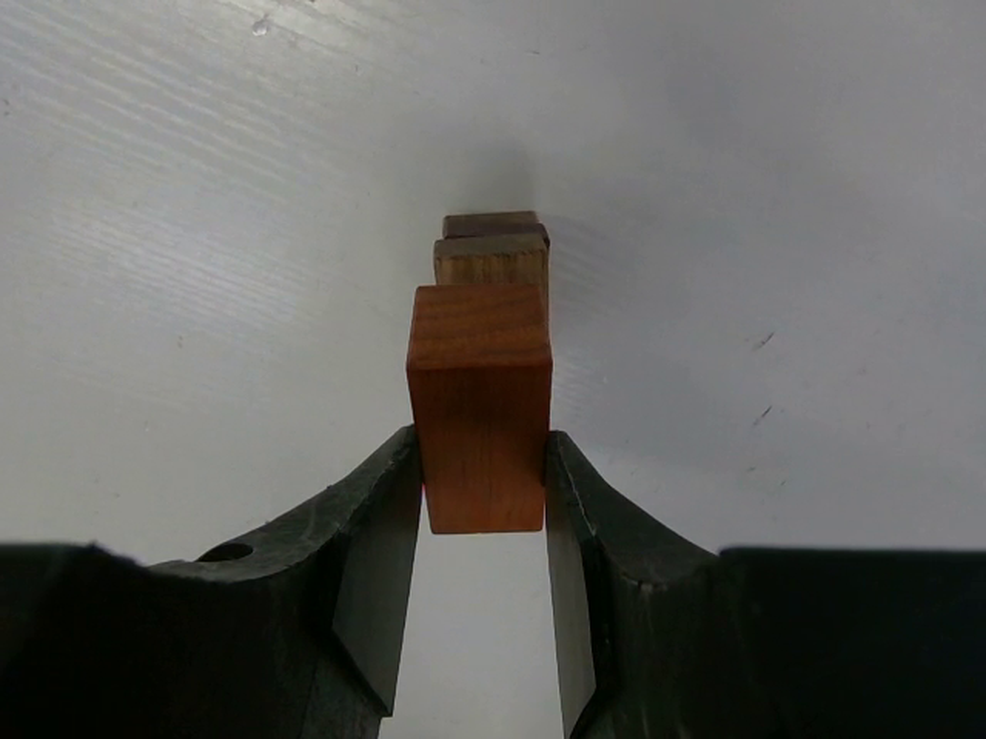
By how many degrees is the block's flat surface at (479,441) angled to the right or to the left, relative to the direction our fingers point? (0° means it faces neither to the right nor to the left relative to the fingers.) 3° to the right
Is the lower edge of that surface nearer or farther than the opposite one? farther
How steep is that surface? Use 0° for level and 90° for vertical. 7°
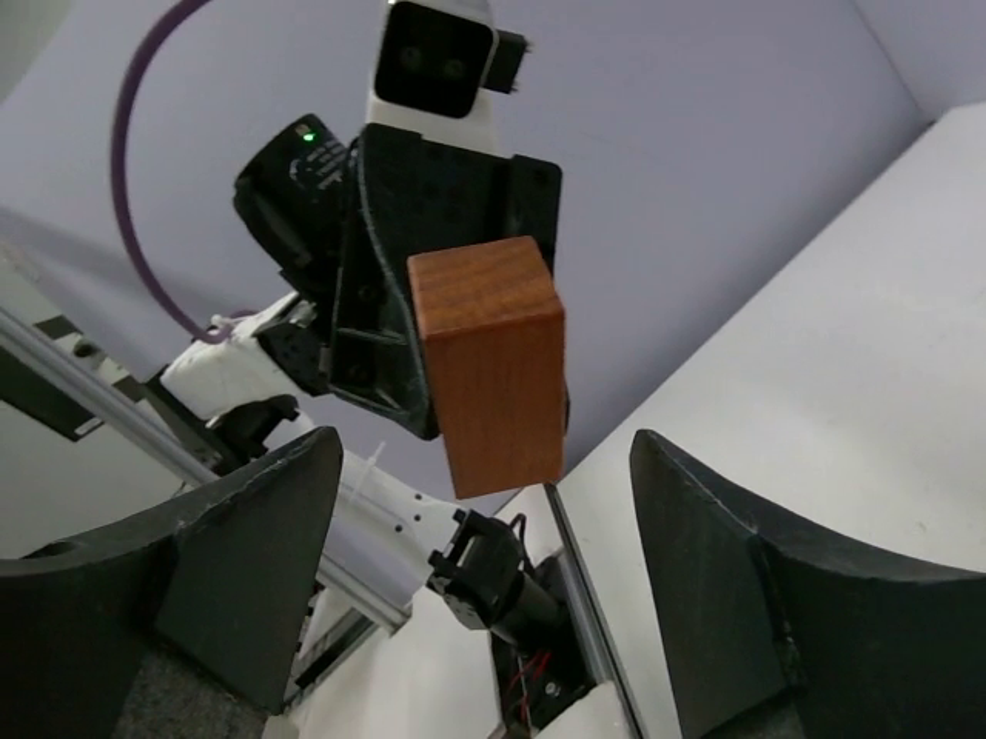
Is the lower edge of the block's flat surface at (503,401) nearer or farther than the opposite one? farther
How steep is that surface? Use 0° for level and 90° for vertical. 67°
